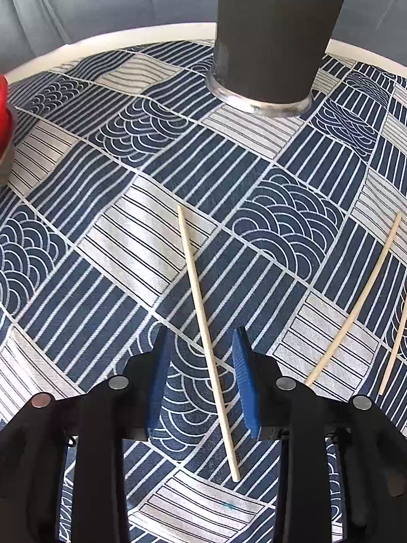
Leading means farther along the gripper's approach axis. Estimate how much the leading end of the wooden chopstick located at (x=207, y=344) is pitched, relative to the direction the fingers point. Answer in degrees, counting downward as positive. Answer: -59
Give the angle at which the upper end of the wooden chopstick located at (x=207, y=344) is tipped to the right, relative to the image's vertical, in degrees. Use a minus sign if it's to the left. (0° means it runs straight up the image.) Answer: -12
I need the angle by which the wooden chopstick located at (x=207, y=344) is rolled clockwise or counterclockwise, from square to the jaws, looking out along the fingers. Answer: 14 degrees CCW
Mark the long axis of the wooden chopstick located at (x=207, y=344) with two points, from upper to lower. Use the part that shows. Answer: (x=178, y=205) and (x=237, y=481)
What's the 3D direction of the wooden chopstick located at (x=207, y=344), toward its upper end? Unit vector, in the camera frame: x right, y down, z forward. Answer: [-0.20, -0.95, 0.25]
